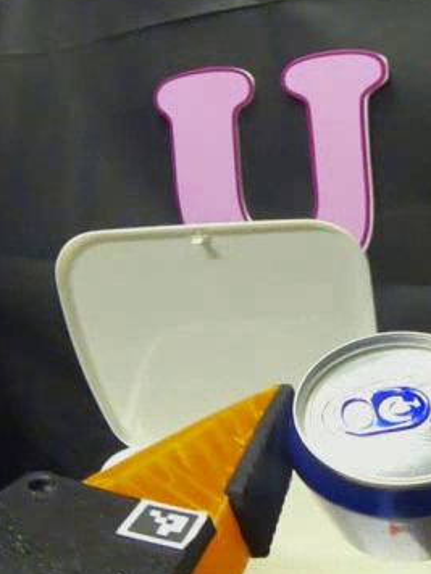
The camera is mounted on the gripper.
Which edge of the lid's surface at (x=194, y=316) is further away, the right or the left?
The left edge
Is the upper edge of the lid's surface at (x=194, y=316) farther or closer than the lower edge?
Closer
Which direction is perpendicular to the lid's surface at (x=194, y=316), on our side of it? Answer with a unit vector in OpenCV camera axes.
x=-0.11, y=0.38, z=-0.92
